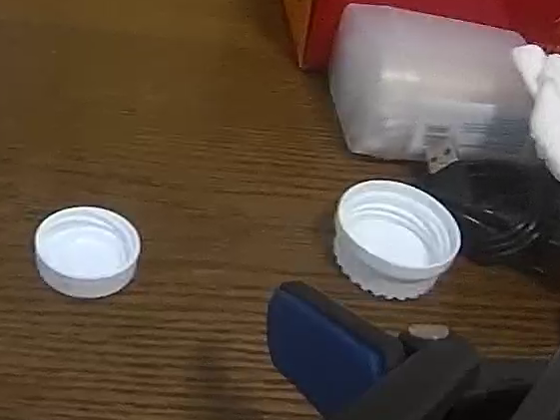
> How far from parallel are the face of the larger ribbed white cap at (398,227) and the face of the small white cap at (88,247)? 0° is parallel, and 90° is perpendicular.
9°.
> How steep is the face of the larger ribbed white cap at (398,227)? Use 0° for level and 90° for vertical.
10°.
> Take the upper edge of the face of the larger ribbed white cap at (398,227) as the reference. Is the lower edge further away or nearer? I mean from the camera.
Nearer.
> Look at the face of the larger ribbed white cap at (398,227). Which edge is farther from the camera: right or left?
The right edge.
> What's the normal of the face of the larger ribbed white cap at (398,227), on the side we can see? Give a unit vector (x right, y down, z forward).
[0.14, -0.66, -0.74]
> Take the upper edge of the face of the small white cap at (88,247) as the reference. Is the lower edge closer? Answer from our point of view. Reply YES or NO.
YES
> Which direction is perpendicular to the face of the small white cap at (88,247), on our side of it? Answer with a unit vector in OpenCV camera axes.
[0.24, -0.73, -0.64]
